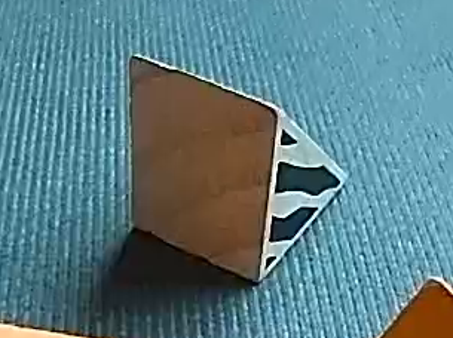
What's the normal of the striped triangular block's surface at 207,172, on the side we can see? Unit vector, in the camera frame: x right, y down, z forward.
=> [-0.52, 0.50, -0.69]
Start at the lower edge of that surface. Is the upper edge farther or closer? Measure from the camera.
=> closer
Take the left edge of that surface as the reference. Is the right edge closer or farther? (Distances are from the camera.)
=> closer
